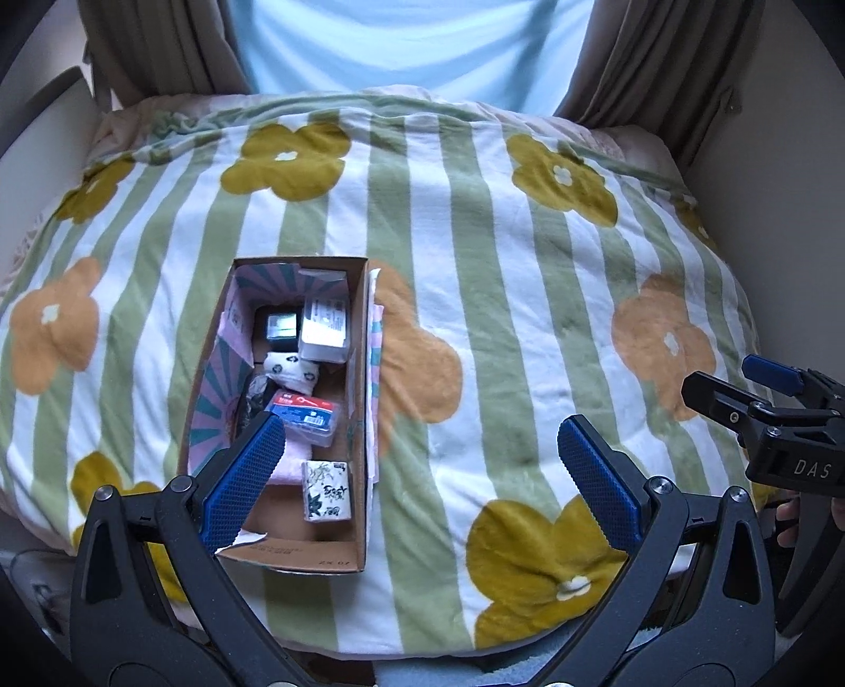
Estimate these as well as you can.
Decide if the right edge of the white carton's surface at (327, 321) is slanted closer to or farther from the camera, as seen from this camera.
Farther.
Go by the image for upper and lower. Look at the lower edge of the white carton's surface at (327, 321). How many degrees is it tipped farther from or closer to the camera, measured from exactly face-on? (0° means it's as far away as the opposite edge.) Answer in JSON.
{"direction": "closer", "degrees": 41}
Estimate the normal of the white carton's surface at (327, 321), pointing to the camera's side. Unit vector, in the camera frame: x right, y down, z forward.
x=0.35, y=-0.60, z=-0.72
